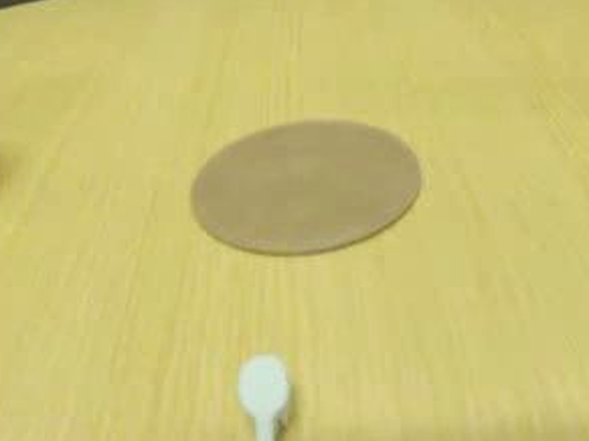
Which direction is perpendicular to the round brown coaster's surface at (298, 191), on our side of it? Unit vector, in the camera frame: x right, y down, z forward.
x=-0.14, y=-0.77, z=-0.62
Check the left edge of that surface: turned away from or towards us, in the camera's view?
Away.
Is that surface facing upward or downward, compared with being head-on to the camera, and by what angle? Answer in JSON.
{"direction": "up", "degrees": 54}
